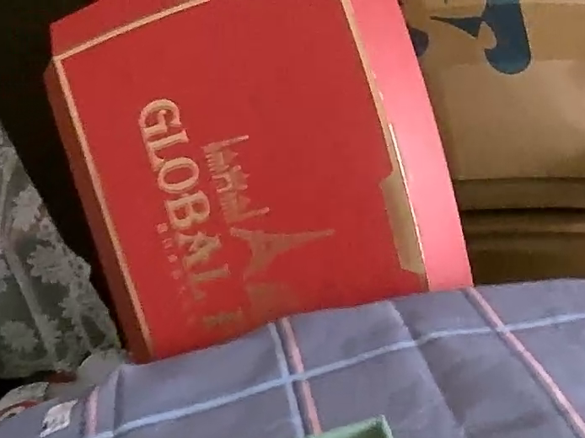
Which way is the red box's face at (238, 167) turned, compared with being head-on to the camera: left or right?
Left
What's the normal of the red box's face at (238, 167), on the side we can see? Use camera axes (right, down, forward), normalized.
x=-0.14, y=0.06, z=-0.99
